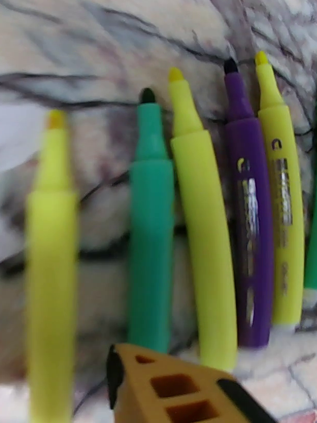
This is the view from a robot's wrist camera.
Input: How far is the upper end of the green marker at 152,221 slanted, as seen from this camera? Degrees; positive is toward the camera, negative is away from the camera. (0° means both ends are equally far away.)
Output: 3
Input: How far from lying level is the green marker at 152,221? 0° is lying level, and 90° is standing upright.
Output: 1 degree
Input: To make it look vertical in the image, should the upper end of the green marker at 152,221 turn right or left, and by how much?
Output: 0 degrees
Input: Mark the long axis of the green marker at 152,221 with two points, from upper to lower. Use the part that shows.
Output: 146,88 and 146,352
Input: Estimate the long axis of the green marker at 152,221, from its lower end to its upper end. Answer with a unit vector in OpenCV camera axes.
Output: x=-0.02, y=-1.00, z=-0.01
